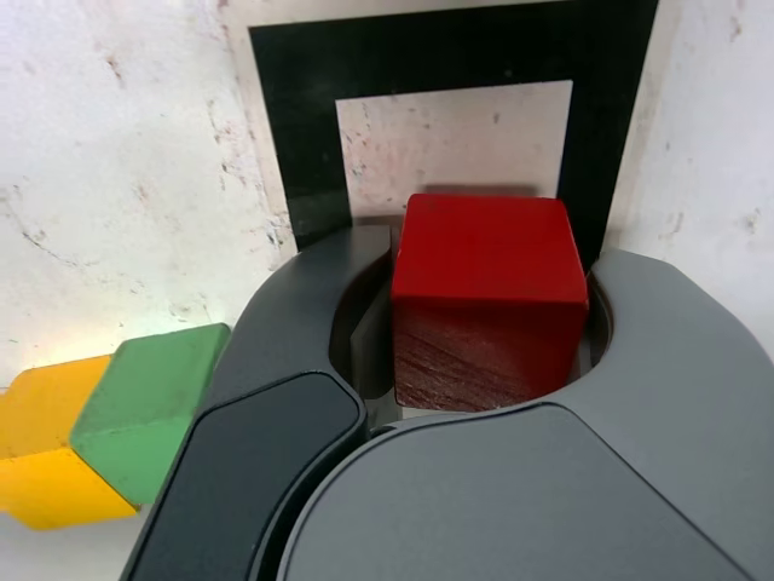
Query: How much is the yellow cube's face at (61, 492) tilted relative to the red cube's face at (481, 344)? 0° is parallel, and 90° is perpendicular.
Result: 12°
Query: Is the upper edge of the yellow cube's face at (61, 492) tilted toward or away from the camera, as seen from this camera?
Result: Toward the camera
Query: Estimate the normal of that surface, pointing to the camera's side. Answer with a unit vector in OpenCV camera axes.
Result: (0.06, 0.60, -0.80)
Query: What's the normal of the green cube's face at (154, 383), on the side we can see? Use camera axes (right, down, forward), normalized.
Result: (-0.19, -0.71, -0.67)
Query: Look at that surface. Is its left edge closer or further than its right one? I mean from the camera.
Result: Further
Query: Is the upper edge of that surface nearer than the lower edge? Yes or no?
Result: No
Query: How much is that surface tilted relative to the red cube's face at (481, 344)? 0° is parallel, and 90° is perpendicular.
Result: 80°
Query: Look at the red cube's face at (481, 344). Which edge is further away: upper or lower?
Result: The lower edge
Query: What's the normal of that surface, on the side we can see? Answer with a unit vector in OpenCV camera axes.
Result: (-0.14, 0.56, -0.82)
